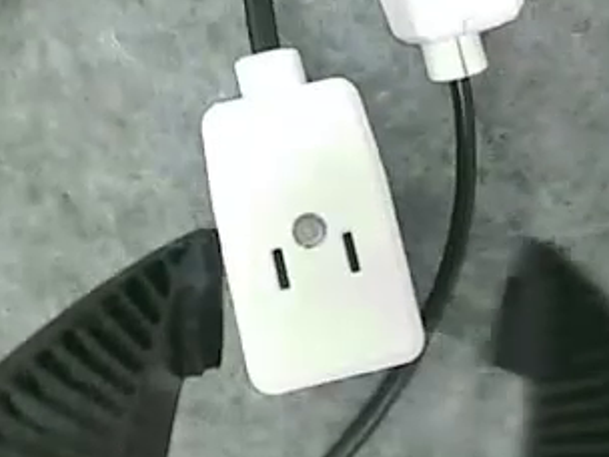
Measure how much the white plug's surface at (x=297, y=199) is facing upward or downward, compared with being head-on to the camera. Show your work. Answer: Normal (right, down, forward): (0.02, -0.08, -1.00)
Result: up by 6°
